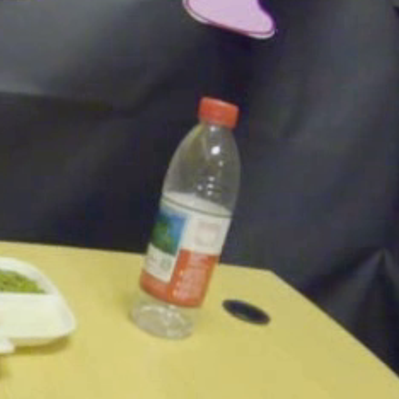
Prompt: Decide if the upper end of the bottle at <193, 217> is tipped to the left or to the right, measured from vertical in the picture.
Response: To the right.

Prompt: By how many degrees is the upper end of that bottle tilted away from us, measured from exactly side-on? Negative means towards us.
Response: -7

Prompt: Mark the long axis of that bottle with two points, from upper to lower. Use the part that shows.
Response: <221, 100> and <153, 334>

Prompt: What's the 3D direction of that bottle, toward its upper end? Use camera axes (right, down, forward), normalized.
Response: [0.28, -0.96, -0.07]

